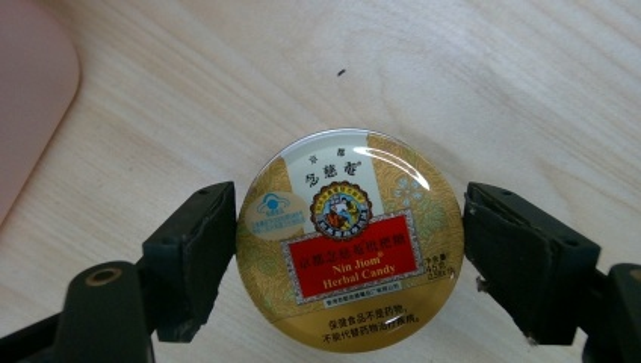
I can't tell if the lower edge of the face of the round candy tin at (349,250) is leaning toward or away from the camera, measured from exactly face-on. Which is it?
Away from the camera
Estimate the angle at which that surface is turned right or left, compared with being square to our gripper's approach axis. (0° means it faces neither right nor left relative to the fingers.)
0°
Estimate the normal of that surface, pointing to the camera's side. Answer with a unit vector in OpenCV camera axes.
x=0.01, y=0.11, z=-0.99
